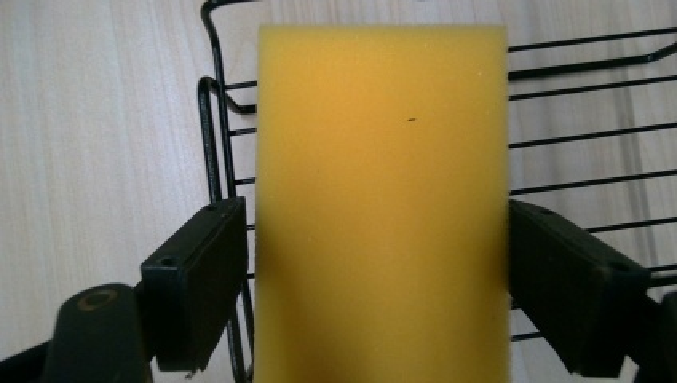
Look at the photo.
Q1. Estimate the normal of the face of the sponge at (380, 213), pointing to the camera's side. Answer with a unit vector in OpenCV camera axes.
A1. [0.02, -0.02, -1.00]

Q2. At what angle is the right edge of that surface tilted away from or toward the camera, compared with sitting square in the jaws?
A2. 0°

